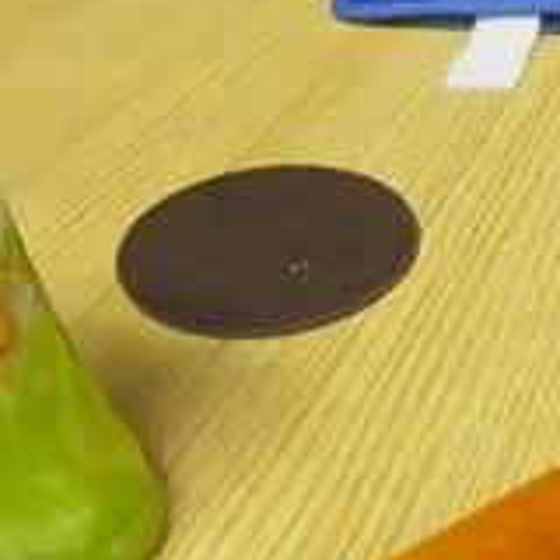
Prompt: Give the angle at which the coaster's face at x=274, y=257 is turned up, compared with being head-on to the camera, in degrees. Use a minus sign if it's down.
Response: 55

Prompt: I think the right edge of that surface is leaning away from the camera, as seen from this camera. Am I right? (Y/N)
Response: N

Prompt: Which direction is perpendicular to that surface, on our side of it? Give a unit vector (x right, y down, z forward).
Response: [-0.19, -0.79, -0.58]

